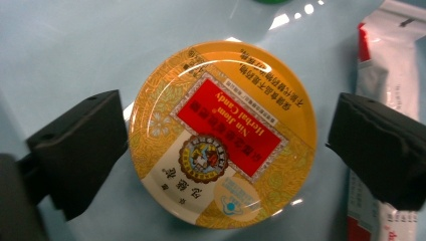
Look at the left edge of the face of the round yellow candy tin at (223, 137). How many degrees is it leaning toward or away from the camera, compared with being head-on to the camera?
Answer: 7° toward.
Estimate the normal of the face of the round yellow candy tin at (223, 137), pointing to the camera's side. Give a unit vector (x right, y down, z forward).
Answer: x=0.07, y=-0.02, z=-1.00
